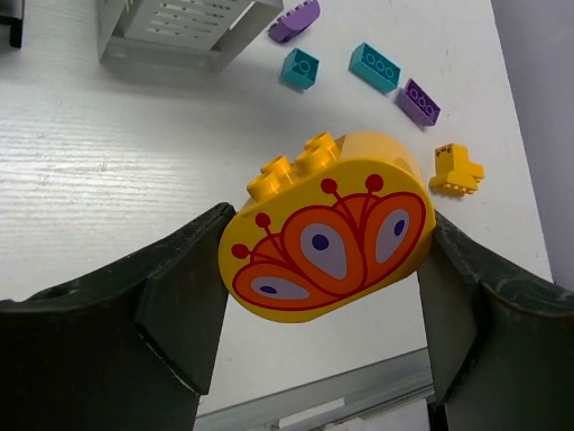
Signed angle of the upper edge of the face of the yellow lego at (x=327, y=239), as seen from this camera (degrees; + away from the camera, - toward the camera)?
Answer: -36
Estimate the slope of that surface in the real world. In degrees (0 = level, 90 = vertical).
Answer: 52 degrees
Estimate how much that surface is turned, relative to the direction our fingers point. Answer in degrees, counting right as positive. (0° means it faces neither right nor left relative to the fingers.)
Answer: 4
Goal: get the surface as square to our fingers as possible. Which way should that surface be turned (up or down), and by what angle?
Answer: Turn it down by 24 degrees
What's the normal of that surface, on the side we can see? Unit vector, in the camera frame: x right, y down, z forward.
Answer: (-0.05, 0.54, -0.84)
